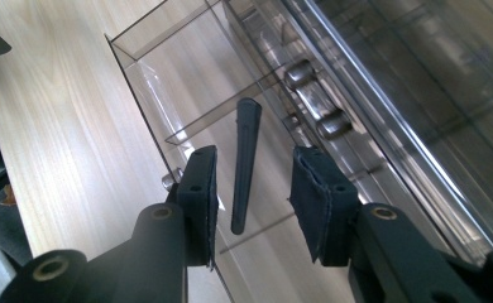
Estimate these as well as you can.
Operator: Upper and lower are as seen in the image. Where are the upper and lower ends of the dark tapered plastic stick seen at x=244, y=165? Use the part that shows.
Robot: x=252, y=98 and x=236, y=234
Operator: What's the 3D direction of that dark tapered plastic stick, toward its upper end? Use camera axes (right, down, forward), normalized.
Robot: [0.11, -0.99, -0.06]
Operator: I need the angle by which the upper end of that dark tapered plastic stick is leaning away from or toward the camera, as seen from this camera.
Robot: toward by 7°
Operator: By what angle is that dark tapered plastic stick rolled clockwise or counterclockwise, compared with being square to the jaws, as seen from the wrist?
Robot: clockwise by 6°
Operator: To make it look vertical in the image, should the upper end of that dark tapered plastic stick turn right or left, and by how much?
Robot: turn it left by 6°
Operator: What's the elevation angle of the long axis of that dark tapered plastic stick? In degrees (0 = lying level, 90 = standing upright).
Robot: 12°
